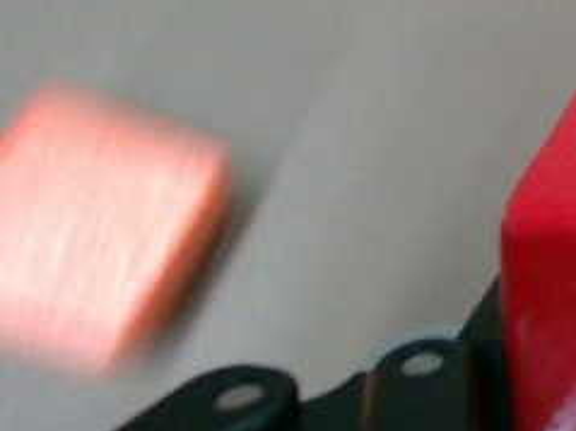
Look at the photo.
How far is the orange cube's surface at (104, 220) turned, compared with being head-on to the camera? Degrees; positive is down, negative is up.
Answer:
-5
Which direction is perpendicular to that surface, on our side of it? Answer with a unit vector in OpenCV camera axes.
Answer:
(0.00, -0.07, -1.00)
